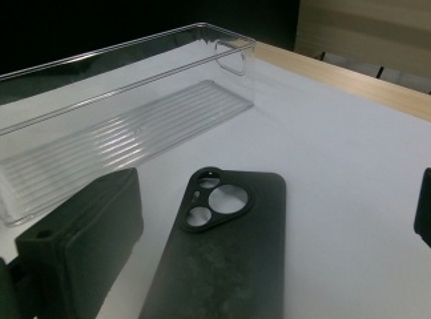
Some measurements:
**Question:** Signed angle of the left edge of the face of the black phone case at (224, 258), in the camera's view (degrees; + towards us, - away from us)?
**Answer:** -6

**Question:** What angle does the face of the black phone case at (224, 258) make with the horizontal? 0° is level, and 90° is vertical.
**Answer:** 1°

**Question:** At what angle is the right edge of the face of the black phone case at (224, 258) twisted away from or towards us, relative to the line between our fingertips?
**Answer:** towards by 2°

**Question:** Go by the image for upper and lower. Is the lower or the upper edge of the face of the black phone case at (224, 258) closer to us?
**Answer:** lower

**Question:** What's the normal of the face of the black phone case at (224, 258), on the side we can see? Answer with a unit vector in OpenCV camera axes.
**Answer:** x=-0.11, y=-0.75, z=-0.66

